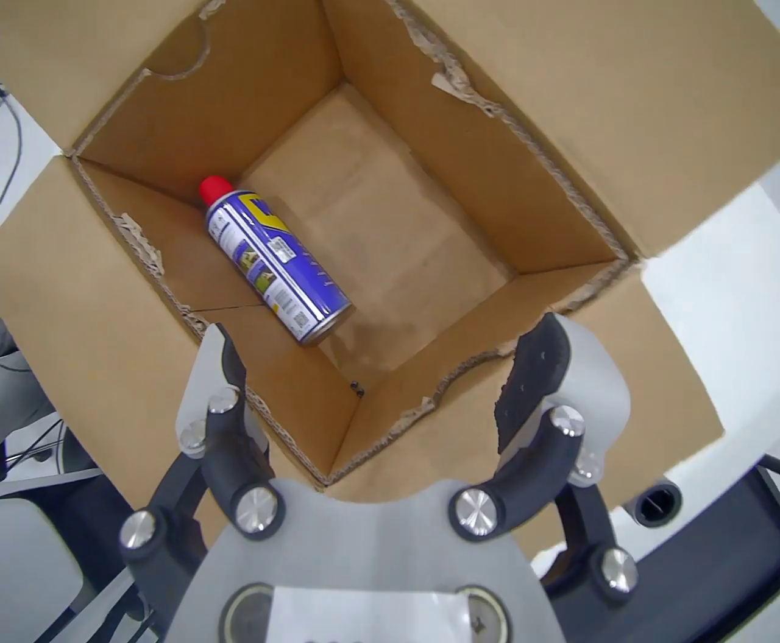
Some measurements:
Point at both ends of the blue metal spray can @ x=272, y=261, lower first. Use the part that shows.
x=328, y=332 and x=207, y=177

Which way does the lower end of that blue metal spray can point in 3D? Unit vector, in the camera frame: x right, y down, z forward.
[0.63, 0.78, 0.02]

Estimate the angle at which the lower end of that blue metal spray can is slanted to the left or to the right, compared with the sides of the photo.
To the right by 38 degrees

